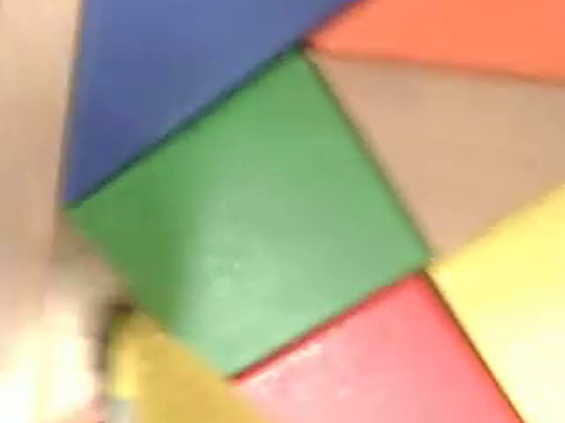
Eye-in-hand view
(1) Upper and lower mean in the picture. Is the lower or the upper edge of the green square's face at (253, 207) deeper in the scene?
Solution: The lower edge.
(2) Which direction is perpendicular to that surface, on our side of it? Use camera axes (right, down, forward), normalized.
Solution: (0.25, 0.42, -0.87)
